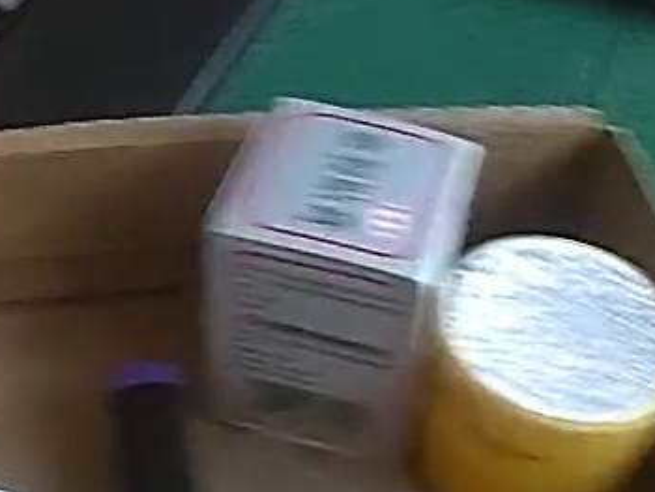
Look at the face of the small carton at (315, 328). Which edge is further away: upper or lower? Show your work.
Normal (right, down, forward): [-0.28, 0.57, -0.77]
Result: lower
